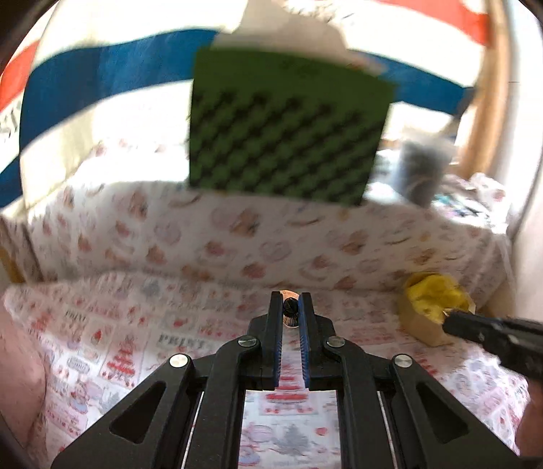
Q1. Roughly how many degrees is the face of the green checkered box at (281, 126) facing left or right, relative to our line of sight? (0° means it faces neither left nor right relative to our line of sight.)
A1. right by 3 degrees

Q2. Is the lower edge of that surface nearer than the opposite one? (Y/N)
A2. N

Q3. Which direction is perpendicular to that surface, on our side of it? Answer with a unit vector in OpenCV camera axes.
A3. x=0.02, y=0.59, z=-0.81

